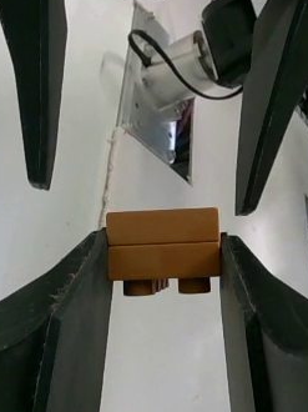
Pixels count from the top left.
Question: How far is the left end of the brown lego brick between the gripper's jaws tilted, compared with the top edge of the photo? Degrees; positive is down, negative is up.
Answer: 1

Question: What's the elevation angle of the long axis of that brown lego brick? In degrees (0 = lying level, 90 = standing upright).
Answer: 55 degrees

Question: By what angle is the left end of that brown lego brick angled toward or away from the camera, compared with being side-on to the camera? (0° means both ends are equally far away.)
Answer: Away by 4 degrees

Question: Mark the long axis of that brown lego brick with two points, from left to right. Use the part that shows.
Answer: (106, 228) and (218, 226)

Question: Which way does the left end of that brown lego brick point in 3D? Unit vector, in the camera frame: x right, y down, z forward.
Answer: [-1.00, 0.01, 0.08]

